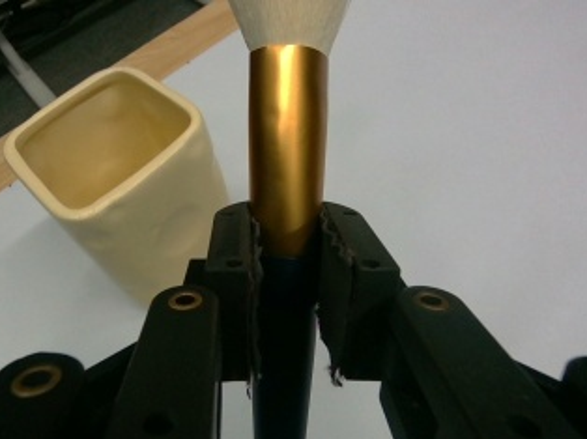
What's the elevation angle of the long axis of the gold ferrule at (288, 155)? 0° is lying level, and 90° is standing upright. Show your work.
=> Ends: lower (286, 256); upper (290, 45)
Axis, upper to lower (right, down, forward): (-0.02, 0.97, 0.24)
Up: (-0.05, -0.54, -0.84)
Result: 47 degrees
